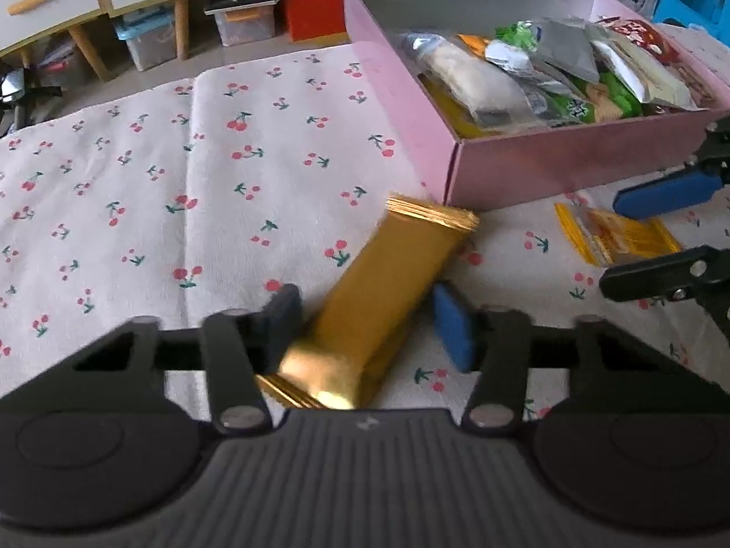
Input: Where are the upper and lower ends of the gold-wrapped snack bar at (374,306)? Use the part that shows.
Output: (442,193) and (303,417)
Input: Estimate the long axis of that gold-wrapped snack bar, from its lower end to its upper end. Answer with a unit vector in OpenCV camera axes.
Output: [0.49, -0.74, 0.46]
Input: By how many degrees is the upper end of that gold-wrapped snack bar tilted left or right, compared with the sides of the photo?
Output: 32° right
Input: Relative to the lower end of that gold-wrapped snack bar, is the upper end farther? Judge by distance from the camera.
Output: Yes
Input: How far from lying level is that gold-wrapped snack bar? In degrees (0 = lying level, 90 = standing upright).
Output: 1°
